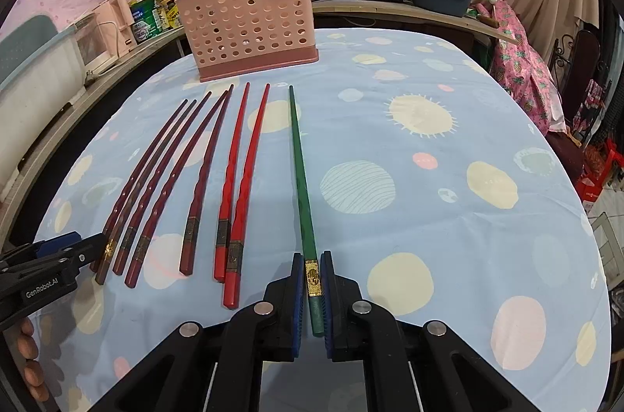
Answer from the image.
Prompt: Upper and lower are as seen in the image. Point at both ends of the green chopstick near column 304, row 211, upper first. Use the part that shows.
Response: column 291, row 85 and column 320, row 336

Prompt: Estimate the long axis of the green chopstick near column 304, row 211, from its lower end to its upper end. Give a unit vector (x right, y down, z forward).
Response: [-0.11, -0.77, 0.63]

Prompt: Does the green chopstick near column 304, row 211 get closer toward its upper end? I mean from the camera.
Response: no

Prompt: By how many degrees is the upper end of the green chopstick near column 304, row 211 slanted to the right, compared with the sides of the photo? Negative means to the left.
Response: -7

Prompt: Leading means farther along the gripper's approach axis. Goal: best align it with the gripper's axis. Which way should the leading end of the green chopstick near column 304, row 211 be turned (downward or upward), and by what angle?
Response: turn it 35 deg down

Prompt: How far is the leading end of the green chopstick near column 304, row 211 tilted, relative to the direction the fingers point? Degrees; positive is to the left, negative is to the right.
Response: 8

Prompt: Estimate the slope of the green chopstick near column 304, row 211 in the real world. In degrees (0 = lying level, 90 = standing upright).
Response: 3 deg

